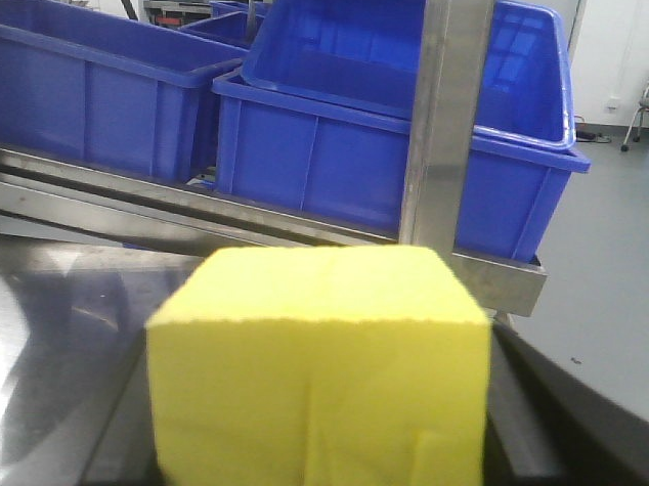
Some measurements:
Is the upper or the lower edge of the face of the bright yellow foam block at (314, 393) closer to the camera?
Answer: the upper edge
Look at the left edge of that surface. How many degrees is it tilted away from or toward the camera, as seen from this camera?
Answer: away from the camera by 3°
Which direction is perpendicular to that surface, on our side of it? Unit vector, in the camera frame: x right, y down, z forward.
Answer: x=-0.03, y=0.40, z=-0.91
